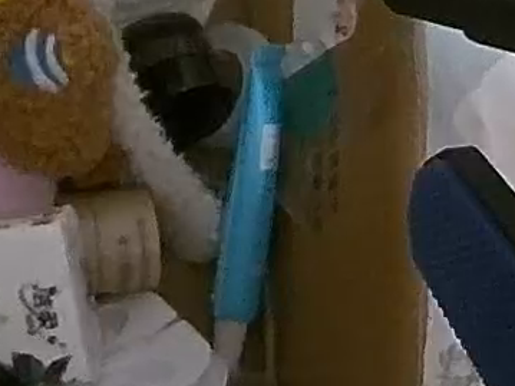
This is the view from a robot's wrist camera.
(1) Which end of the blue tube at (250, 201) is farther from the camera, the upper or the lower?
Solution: Lower.
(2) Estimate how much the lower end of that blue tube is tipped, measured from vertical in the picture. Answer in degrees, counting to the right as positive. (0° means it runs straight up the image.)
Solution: -7
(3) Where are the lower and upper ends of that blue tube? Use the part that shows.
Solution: (227, 357) and (268, 44)
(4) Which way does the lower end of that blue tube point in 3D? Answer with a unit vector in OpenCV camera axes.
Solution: x=-0.11, y=0.97, z=0.19
